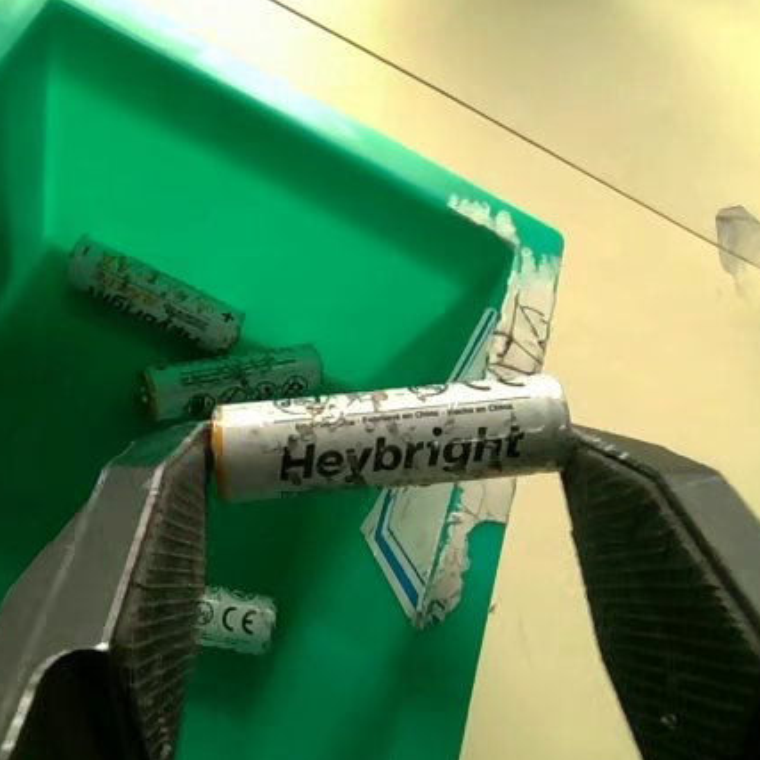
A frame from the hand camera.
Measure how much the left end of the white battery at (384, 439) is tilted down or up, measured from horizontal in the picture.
4° down

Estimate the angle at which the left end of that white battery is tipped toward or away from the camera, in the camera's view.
9° toward

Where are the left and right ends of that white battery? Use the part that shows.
(212, 452) and (569, 425)

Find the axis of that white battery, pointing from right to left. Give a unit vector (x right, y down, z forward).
[-0.99, 0.08, -0.14]

